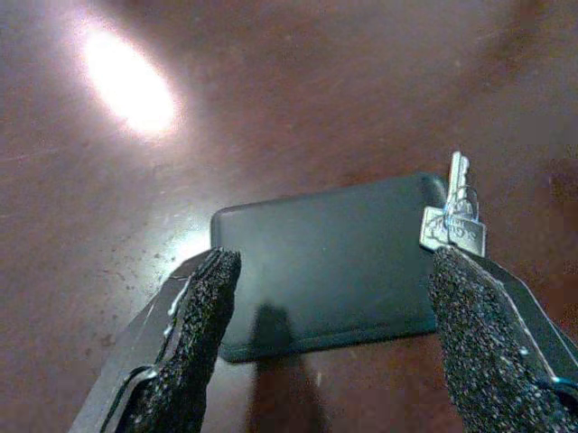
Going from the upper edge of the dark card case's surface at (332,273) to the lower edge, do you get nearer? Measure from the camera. Yes
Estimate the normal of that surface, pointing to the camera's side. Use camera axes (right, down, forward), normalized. x=-0.17, y=-0.50, z=-0.85
